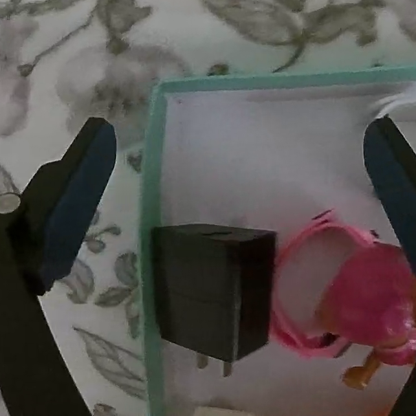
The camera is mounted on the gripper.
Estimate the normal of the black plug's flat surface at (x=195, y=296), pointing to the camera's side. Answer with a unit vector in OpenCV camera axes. x=-0.61, y=0.13, z=-0.78
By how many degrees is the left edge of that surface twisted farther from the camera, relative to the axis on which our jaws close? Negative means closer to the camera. 35
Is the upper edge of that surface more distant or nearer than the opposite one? nearer
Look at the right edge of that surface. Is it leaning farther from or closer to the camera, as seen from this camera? closer to the camera
